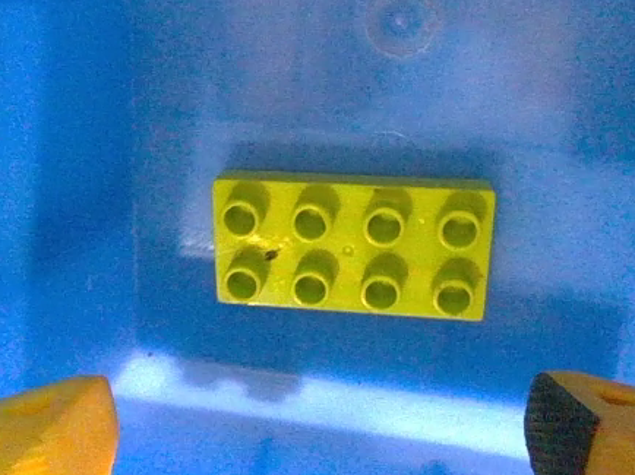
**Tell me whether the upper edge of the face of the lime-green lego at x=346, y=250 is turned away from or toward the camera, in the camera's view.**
toward the camera

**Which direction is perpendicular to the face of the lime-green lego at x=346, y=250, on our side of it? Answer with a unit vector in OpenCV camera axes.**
(-0.12, 0.32, -0.94)

